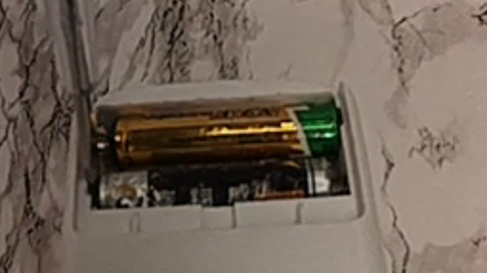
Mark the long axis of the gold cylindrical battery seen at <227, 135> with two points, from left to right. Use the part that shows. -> <113, 141> and <341, 129>
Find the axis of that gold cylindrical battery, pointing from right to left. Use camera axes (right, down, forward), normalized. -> x=-1.00, y=0.05, z=-0.06
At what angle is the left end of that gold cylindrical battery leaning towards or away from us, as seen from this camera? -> 2 degrees towards
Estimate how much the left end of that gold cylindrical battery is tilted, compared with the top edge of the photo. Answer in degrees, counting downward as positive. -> 3
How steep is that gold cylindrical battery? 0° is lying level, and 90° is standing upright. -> 16 degrees
